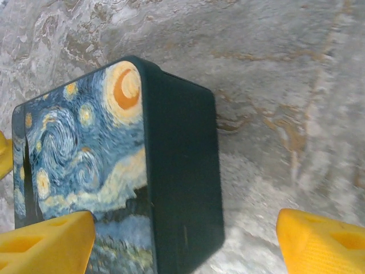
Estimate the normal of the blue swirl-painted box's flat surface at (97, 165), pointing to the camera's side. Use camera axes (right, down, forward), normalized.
[-0.58, 0.00, -0.81]
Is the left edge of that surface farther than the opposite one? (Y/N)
Y
